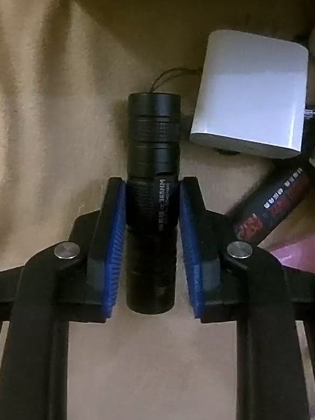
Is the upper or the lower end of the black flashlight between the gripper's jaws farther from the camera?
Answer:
the lower end
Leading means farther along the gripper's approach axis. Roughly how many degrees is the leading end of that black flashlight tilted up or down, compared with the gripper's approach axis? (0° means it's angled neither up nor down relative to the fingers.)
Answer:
71 degrees up
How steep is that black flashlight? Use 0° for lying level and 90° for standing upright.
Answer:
0 degrees
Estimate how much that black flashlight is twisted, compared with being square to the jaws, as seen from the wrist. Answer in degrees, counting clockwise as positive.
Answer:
1
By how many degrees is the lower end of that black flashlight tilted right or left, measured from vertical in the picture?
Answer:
1 degree left
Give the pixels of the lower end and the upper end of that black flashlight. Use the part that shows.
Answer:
<150, 313> and <153, 93>
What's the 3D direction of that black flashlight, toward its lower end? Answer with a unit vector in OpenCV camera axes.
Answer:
(-0.02, 0.96, 0.27)
